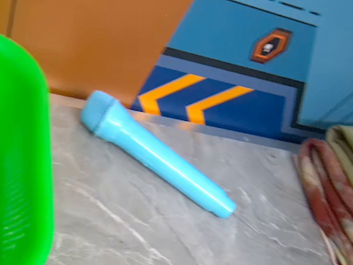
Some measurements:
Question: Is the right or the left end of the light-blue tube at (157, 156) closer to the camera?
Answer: left

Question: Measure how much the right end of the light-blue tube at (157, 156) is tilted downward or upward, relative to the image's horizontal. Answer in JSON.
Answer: {"direction": "down", "degrees": 38}

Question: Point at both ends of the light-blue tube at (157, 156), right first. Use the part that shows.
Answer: (231, 213) and (86, 102)

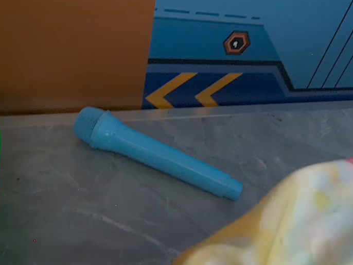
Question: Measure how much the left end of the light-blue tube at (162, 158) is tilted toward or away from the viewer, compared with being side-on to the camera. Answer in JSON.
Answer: {"direction": "away", "degrees": 3}

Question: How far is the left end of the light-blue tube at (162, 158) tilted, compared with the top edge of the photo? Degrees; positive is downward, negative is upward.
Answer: -25

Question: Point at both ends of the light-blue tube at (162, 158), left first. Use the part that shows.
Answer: (76, 118) and (240, 194)

